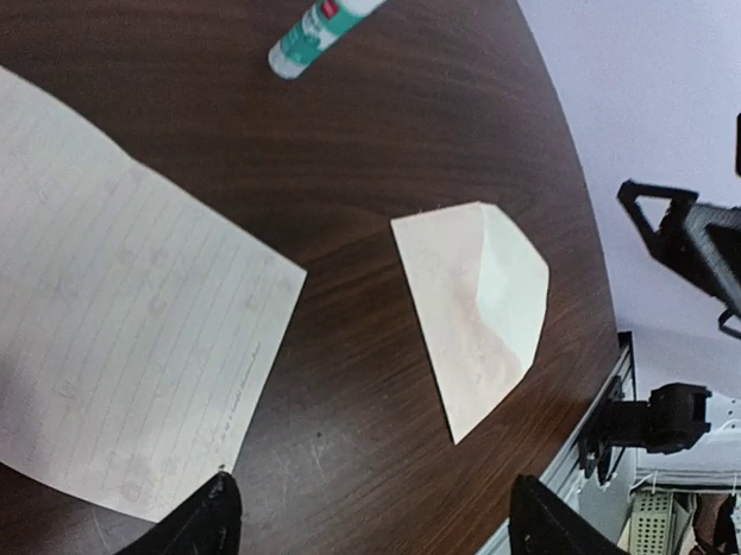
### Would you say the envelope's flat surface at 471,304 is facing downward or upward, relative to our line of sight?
Up

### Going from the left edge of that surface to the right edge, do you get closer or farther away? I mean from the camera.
Farther away

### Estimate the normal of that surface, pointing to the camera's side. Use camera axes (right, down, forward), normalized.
[0.62, -0.16, -0.77]

